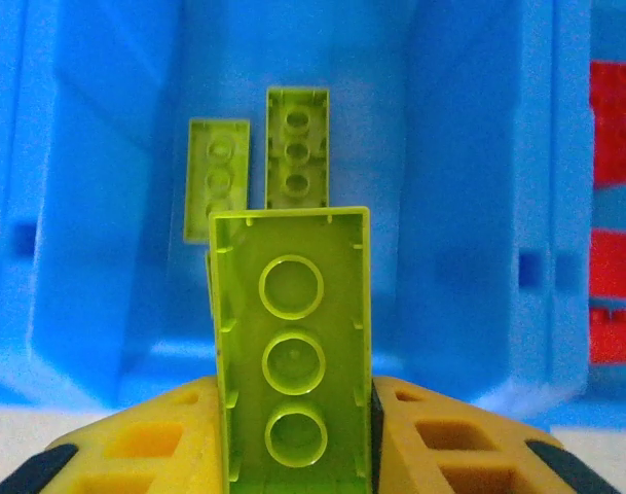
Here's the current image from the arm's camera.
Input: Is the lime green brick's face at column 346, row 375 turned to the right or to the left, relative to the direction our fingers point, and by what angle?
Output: 0 degrees
